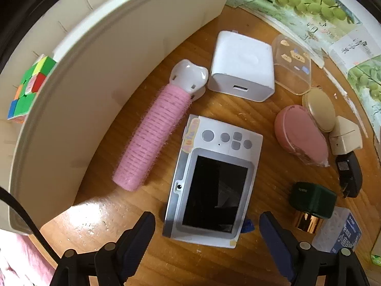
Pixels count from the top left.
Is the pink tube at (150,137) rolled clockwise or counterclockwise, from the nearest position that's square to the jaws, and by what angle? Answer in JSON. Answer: {"direction": "clockwise", "degrees": 32}
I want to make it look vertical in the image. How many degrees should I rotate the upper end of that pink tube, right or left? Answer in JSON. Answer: {"turn": "left", "degrees": 32}
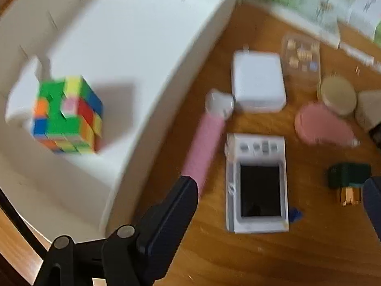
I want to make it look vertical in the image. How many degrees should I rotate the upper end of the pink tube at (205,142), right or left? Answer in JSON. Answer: {"turn": "left", "degrees": 20}
